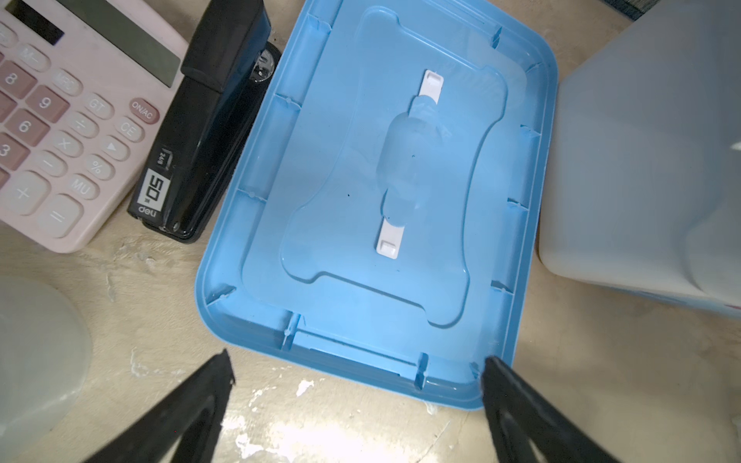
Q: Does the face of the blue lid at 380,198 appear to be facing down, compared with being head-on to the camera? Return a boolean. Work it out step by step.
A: Normal (right, down, forward): (0.28, -0.11, -0.96)
Result: False
